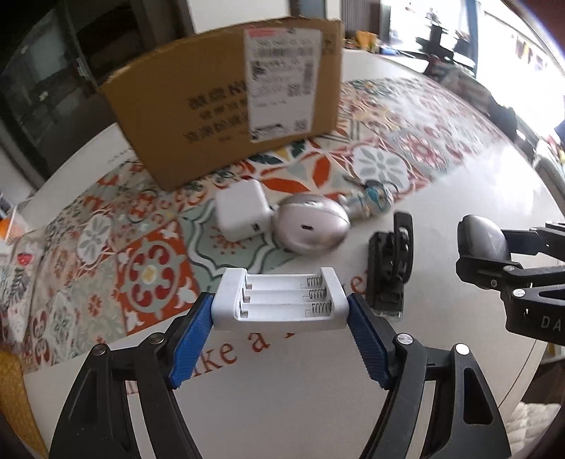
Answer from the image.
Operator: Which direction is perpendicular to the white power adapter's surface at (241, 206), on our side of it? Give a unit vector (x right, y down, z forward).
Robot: (-0.09, -0.47, -0.88)
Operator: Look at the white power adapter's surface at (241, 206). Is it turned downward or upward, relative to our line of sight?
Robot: up
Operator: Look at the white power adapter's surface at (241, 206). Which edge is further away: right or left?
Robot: left
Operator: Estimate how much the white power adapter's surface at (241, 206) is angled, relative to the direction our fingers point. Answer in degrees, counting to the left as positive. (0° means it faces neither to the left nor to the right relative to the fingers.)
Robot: 8
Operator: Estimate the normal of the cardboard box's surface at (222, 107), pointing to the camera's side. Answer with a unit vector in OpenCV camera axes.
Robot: (0.39, 0.78, -0.49)
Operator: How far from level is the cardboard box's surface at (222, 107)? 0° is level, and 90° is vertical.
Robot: 90°
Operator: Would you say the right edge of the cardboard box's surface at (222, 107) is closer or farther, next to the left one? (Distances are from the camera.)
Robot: farther
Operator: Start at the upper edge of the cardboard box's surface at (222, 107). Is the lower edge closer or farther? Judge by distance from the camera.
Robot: farther
